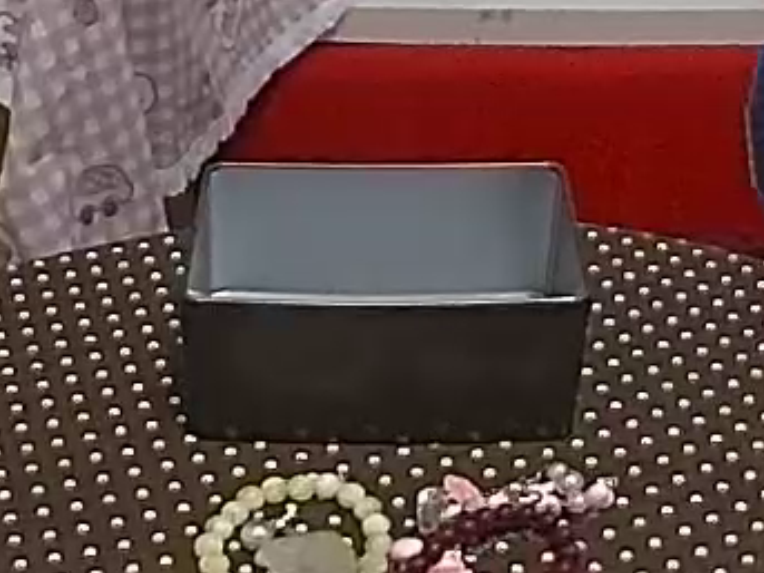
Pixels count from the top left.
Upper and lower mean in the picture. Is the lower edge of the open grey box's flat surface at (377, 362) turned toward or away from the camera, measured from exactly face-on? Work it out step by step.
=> Normal (right, down, forward): (0.01, 0.59, -0.81)
Result: away
